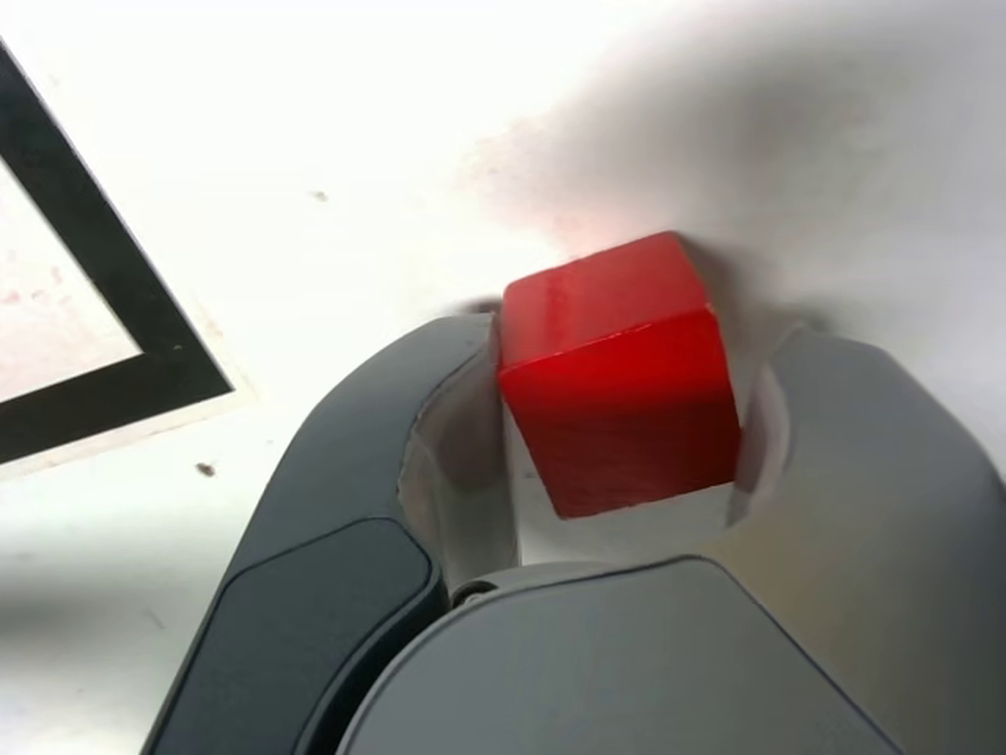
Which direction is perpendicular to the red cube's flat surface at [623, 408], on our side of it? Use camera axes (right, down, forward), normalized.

(-0.07, 0.47, -0.88)

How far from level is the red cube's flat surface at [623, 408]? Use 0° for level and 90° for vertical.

3 degrees

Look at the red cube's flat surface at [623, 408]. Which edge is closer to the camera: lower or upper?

the upper edge

